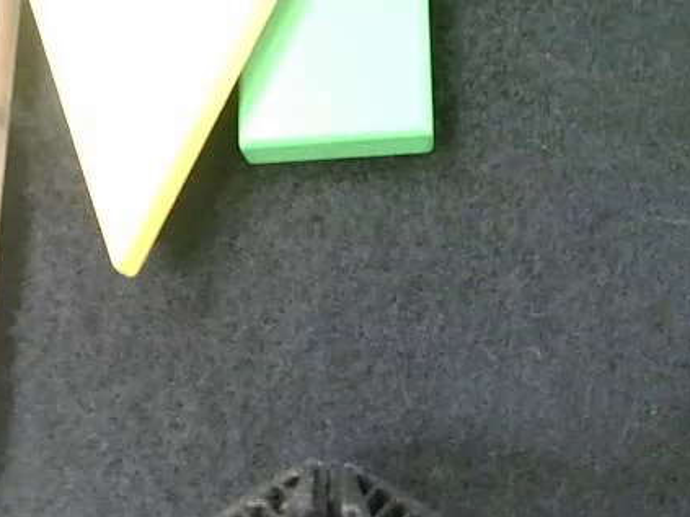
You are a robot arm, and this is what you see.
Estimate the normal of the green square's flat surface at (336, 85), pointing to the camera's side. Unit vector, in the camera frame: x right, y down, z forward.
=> x=-0.09, y=-0.24, z=-0.97
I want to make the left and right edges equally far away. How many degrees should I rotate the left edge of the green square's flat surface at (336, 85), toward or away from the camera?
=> turn it toward the camera by 6°
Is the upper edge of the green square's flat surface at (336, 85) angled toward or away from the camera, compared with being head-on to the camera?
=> away from the camera
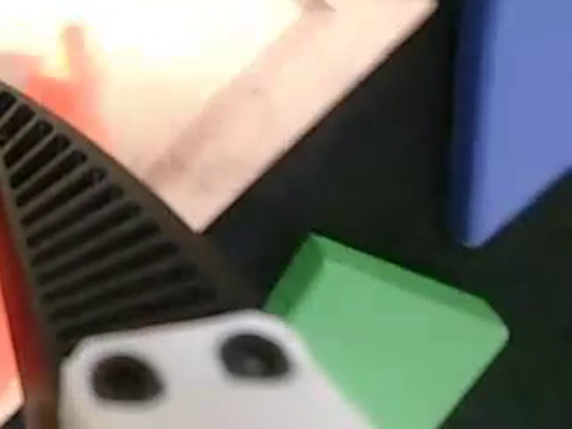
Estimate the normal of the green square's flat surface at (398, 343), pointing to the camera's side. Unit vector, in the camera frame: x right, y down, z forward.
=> x=0.26, y=0.52, z=-0.81
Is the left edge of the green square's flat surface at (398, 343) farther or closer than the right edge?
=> closer
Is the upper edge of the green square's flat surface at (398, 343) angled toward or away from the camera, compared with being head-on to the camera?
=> toward the camera
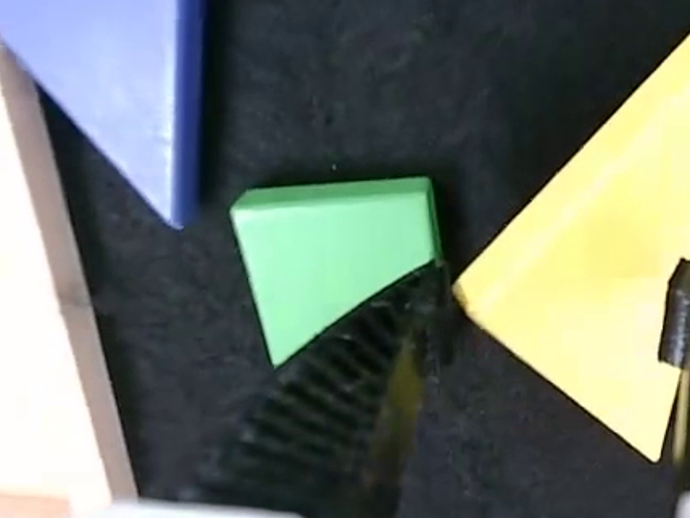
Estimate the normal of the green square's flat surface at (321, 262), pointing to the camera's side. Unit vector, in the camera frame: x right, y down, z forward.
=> x=-0.22, y=0.51, z=-0.83
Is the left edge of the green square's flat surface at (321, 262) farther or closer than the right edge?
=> farther
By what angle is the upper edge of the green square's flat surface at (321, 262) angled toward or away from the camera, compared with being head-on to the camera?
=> toward the camera by 32°
